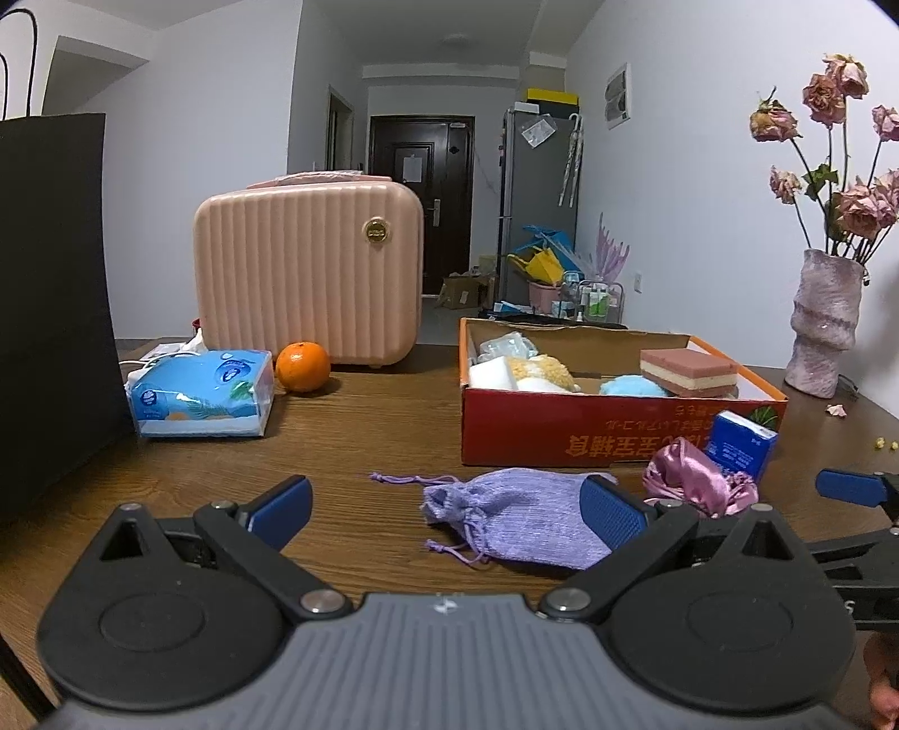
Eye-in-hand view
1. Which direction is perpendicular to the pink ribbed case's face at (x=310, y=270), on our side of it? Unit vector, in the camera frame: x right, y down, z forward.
x=0.01, y=0.34, z=-0.94
